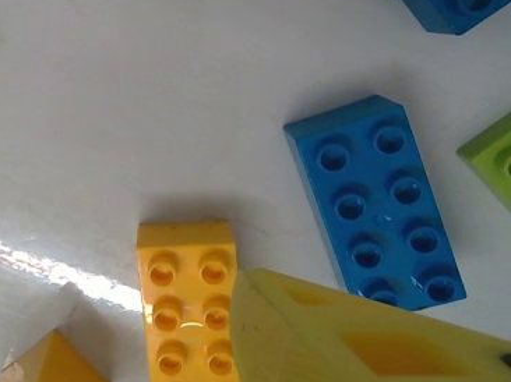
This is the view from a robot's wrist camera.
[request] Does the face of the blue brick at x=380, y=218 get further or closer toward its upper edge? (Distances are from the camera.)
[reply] closer
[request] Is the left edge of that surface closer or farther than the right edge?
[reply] closer
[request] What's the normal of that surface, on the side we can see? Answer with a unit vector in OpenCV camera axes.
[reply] (0.14, 0.32, -0.94)
